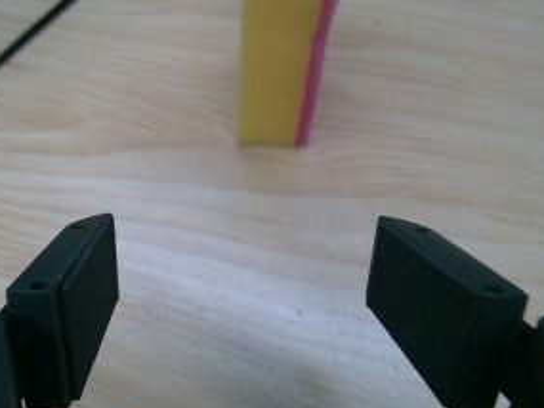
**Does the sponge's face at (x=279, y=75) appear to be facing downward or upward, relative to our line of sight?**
Down.

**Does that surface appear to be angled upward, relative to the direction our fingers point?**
No.

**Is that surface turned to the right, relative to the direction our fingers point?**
No.

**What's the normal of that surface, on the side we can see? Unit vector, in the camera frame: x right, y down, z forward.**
[-0.07, 0.80, -0.60]

